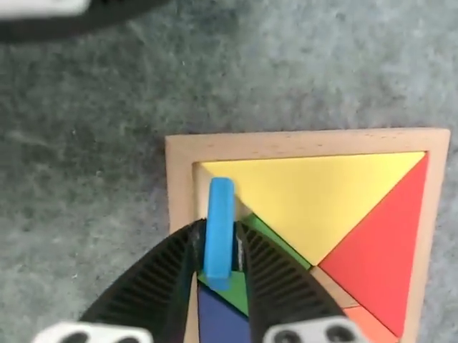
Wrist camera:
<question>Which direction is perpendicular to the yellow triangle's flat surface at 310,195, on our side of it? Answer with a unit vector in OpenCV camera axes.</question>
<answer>x=0.20, y=0.24, z=-0.95</answer>
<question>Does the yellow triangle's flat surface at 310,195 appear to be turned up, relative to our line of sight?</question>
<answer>No.</answer>
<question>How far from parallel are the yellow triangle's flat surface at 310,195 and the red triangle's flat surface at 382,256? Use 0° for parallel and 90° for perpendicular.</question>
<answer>2°.</answer>
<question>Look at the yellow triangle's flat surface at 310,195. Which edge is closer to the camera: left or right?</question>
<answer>Left.</answer>
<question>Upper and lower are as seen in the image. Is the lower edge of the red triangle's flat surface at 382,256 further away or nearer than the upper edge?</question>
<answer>Further away.</answer>
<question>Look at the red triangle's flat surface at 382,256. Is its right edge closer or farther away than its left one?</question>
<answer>Farther away.</answer>
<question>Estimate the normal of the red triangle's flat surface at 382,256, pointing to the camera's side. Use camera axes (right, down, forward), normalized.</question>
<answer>x=0.21, y=0.27, z=-0.94</answer>
